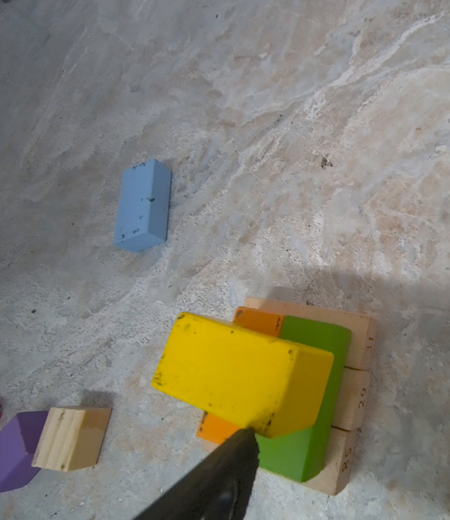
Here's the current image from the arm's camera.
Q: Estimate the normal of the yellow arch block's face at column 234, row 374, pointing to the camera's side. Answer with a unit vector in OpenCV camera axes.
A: [-0.68, -0.33, -0.66]
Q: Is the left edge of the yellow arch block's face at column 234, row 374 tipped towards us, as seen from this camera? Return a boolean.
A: False
